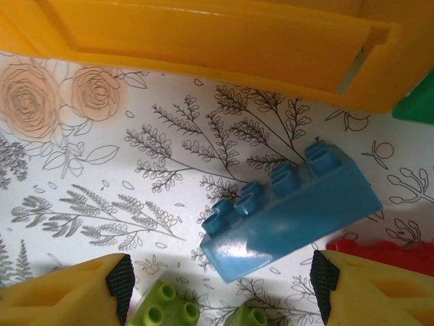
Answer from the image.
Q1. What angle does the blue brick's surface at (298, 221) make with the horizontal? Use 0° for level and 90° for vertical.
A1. 1°

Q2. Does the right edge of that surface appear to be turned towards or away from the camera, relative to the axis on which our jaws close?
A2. towards the camera

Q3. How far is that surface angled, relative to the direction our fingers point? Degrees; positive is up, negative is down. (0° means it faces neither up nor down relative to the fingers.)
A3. 10

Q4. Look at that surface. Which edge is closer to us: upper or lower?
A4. the upper edge

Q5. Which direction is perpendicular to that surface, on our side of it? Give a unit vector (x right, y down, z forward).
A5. [-0.19, 0.26, -0.95]

